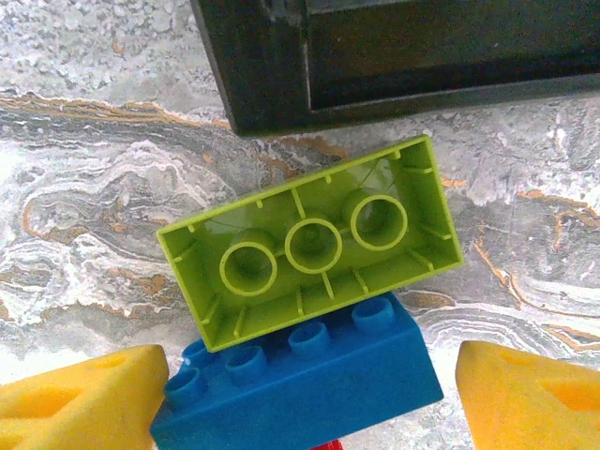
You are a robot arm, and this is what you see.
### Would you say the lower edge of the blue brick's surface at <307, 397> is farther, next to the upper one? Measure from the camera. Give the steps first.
Normal (right, down, forward): (0.04, 0.15, -0.99)
Result: yes

